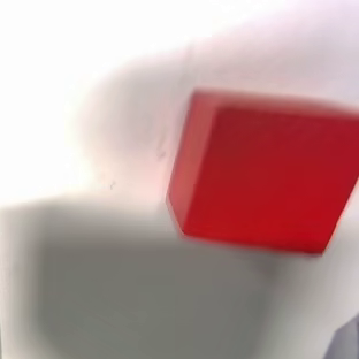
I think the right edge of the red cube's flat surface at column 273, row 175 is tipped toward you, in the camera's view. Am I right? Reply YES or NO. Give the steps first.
Normal (right, down, forward): (0.09, 0.27, -0.96)
Result: NO
